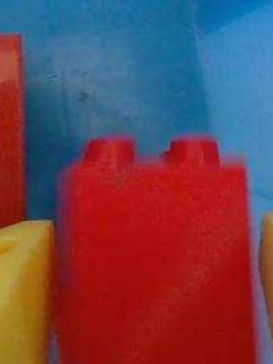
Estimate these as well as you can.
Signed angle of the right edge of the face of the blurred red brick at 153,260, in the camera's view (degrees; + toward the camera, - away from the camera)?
-7
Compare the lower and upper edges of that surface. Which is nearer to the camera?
The upper edge
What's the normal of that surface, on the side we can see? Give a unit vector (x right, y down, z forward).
[0.08, 0.08, -0.99]
